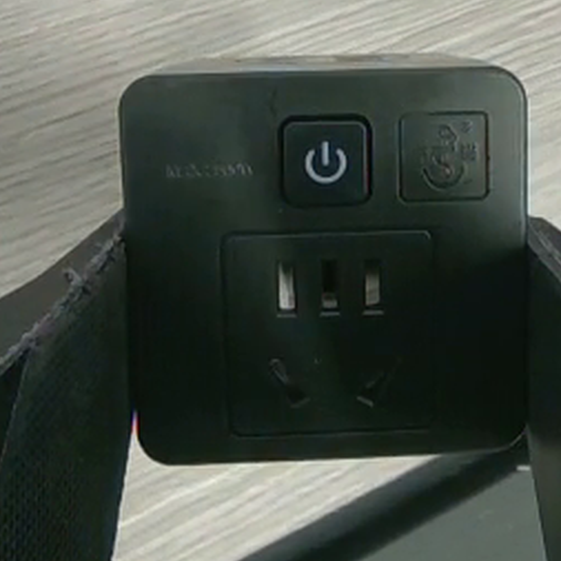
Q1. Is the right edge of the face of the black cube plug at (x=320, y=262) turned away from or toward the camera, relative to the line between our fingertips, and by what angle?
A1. 2° away

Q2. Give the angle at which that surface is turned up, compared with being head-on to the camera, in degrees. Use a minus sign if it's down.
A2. -13

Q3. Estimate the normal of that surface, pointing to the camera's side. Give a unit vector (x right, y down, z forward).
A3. x=-0.03, y=0.24, z=-0.97

